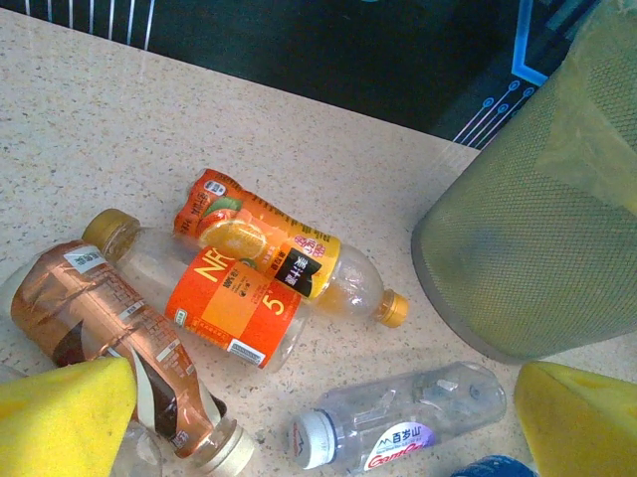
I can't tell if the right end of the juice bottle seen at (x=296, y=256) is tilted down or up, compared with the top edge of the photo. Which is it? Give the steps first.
Ends: right (x=405, y=316); left (x=186, y=194)
Result: down
